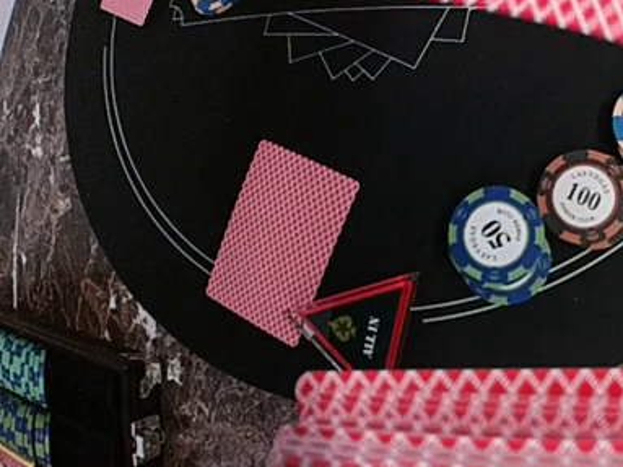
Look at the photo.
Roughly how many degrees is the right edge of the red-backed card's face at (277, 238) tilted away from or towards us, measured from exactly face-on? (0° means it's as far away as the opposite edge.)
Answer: towards by 32 degrees
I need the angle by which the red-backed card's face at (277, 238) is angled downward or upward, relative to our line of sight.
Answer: up by 1 degree
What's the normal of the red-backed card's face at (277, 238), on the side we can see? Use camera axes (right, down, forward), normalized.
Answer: [-0.48, -0.02, -0.88]
